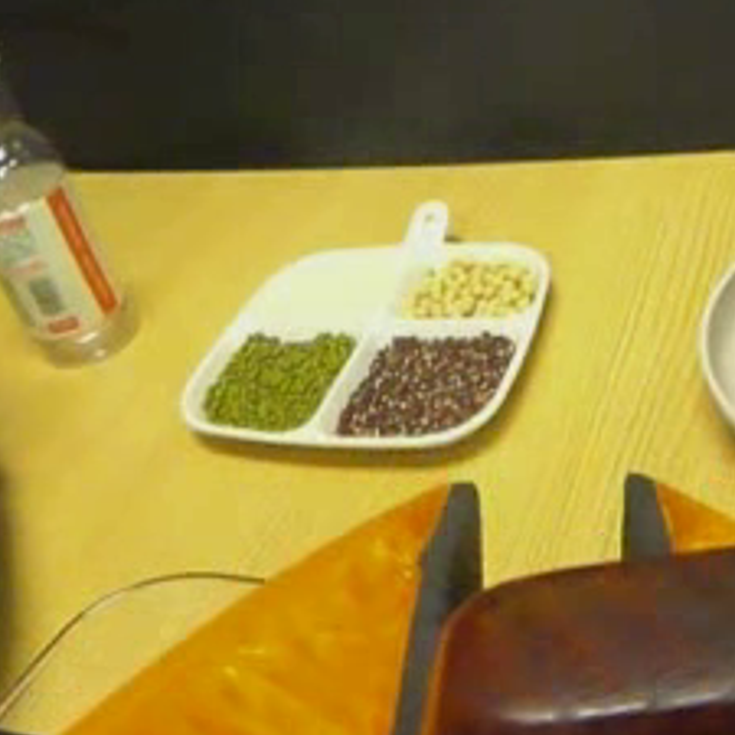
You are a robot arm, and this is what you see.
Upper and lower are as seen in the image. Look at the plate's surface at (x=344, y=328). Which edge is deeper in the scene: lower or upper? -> upper
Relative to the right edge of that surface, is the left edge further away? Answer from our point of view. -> yes
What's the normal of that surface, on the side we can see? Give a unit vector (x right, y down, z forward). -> (-0.30, -0.77, -0.56)
